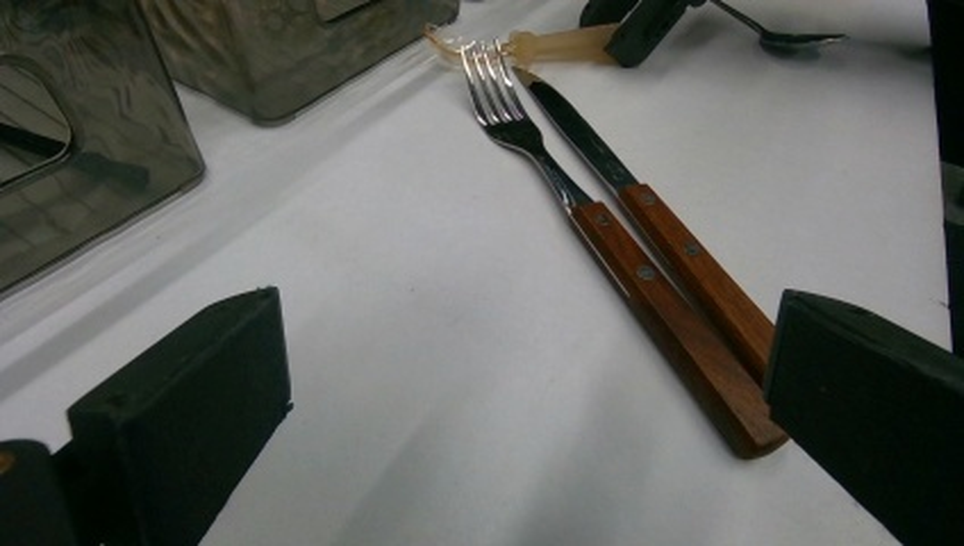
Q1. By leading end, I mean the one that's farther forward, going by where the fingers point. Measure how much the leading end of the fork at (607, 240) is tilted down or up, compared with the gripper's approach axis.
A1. 31 degrees up

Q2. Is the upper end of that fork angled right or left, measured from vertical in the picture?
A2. Left

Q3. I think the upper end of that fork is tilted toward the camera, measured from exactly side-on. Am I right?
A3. Nope

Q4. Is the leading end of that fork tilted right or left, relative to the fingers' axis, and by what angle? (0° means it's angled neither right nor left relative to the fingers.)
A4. 26 degrees left

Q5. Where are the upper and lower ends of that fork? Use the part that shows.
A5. (455, 55) and (775, 448)

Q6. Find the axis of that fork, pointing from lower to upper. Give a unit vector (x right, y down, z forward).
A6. [-0.38, -0.70, 0.60]

